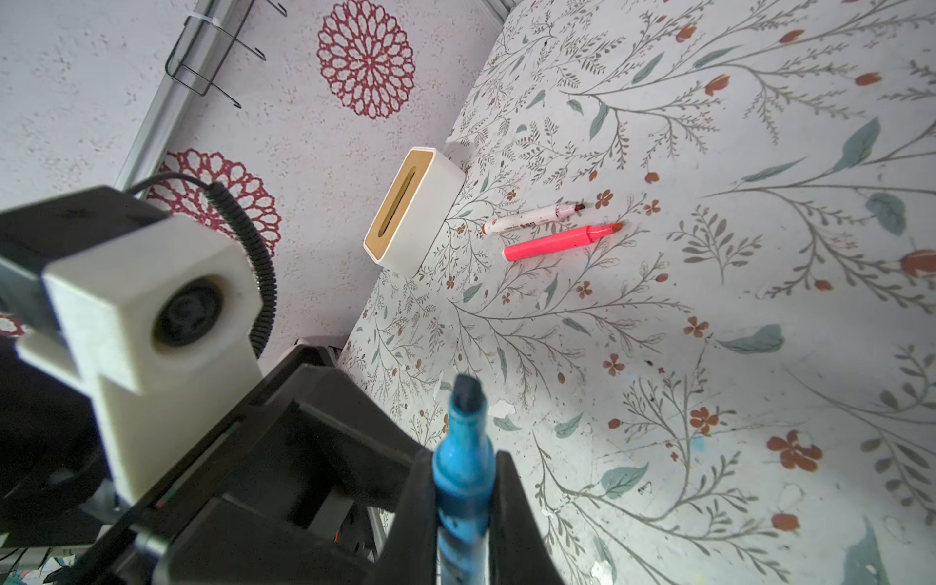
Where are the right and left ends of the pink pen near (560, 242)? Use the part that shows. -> (624, 226) and (504, 255)
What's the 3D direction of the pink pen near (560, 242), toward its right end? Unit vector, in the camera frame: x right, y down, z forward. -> x=0.66, y=-0.09, z=-0.74
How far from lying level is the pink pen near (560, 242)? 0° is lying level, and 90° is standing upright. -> 1 degree
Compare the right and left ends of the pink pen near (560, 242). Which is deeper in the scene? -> left
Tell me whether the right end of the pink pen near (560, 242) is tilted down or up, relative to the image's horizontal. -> up
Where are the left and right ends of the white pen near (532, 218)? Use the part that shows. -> (481, 228) and (586, 206)
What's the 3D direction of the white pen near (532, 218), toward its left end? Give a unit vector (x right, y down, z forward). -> x=-0.65, y=0.00, z=0.76
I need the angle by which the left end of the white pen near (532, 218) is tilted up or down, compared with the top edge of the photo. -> down by 12 degrees
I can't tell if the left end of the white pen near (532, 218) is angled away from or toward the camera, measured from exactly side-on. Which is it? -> away
